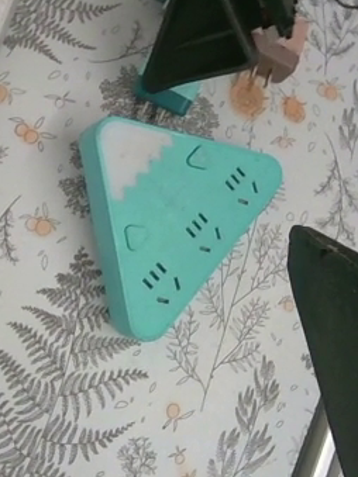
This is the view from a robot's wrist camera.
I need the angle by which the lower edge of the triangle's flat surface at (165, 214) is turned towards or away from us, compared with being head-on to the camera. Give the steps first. Normal (right, down, forward): x=0.47, y=-0.01, z=-0.89
Result: 3° towards.
